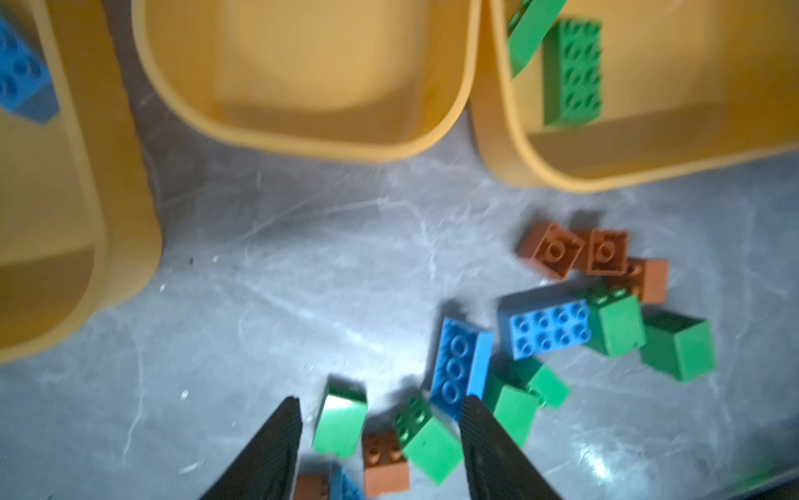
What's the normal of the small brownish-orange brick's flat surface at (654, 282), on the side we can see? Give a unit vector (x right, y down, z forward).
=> [0.15, 0.05, -0.99]
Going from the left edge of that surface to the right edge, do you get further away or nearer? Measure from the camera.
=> Further away.
